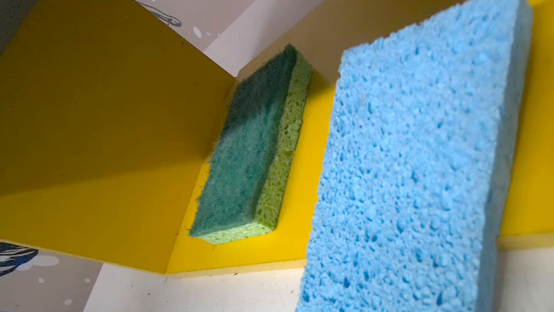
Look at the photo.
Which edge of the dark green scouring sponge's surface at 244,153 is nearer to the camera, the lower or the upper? the lower edge
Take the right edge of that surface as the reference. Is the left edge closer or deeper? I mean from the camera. deeper
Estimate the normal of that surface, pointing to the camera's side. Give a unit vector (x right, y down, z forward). (-0.78, -0.47, -0.42)
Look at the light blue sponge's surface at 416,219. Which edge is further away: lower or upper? the upper edge
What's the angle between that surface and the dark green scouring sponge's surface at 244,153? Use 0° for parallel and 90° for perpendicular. 6°
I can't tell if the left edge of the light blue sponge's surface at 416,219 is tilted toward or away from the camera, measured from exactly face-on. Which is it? away
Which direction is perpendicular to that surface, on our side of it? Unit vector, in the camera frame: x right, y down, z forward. (-0.79, -0.38, -0.47)
